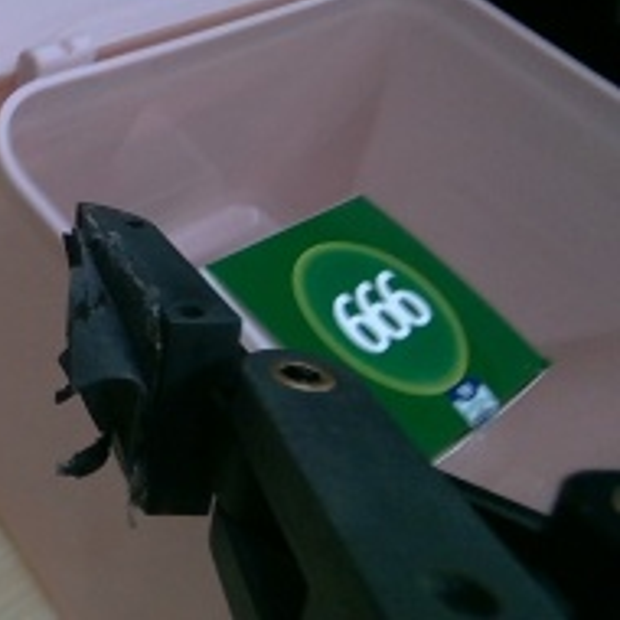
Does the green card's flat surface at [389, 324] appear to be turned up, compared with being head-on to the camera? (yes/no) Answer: Yes
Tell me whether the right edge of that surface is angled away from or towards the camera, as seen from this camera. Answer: Away
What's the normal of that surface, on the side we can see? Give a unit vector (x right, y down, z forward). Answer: [0.54, -0.55, -0.64]
